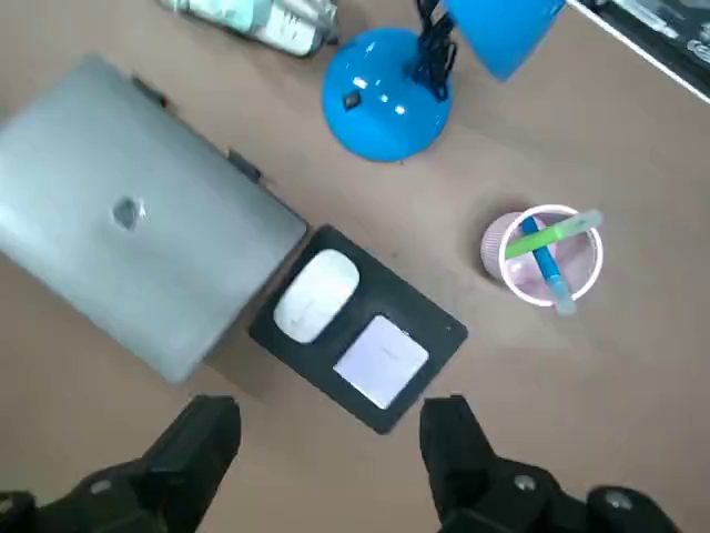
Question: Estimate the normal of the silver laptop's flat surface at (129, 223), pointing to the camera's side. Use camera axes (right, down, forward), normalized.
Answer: [0.13, -0.16, -0.98]

